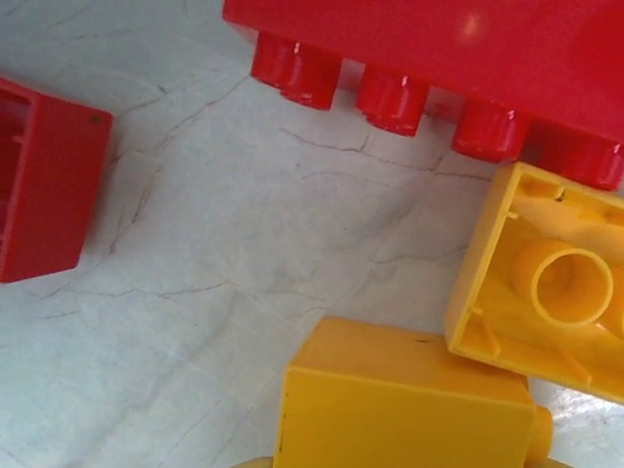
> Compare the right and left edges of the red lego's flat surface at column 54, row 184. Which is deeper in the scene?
the right edge
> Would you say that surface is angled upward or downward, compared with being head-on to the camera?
downward
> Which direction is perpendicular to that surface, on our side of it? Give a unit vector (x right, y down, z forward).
(0.92, 0.36, -0.15)
